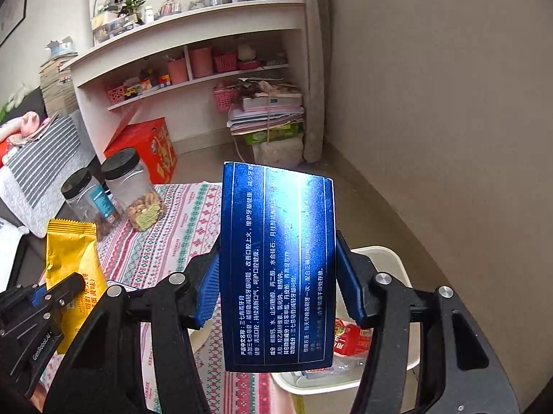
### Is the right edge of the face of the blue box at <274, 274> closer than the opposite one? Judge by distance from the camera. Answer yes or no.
no

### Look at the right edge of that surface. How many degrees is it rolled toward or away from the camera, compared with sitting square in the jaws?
10 deg away from the camera

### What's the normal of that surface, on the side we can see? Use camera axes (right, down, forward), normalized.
(0.16, -0.19, -0.97)

